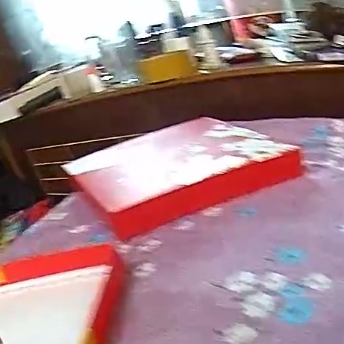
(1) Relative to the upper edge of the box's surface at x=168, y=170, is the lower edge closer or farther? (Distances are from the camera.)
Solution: closer
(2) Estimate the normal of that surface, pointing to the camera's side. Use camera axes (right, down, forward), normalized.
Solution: [-0.23, -0.91, -0.36]
